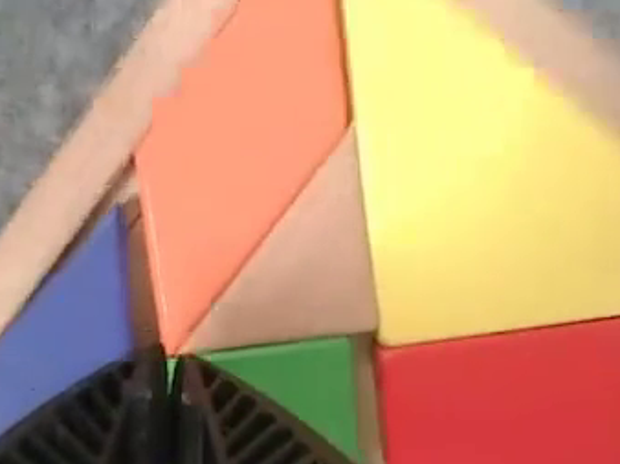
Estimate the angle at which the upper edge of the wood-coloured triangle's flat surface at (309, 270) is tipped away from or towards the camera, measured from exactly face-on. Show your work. Normal (right, down, forward): (-0.01, 0.14, -0.99)
Result: 10° towards.
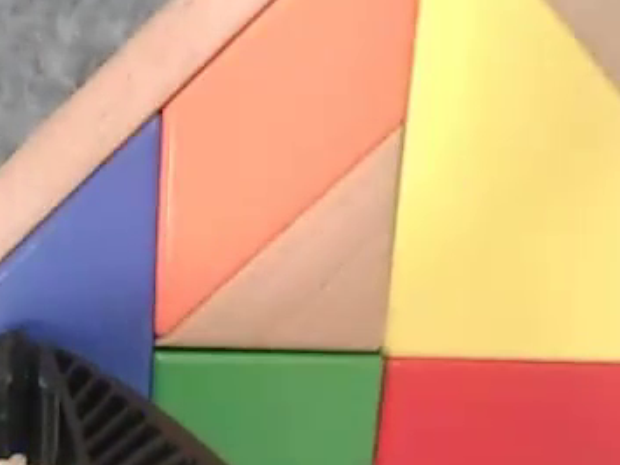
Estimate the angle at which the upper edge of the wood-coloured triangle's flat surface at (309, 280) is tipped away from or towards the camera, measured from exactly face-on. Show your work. Normal (right, down, forward): (0.25, 0.22, -0.95)
Result: 16° towards.
